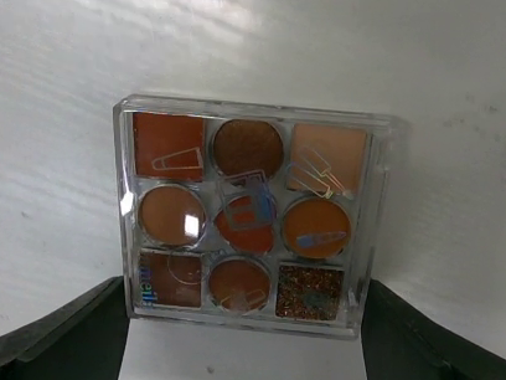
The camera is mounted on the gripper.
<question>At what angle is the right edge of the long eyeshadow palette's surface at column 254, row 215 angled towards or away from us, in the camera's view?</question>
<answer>7° towards.</answer>
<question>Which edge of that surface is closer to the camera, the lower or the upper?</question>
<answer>Upper.</answer>
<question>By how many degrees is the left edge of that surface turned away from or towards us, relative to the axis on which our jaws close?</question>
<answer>5° away.</answer>
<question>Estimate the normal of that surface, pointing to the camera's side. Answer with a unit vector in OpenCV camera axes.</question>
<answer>[-0.11, 0.32, -0.94]</answer>
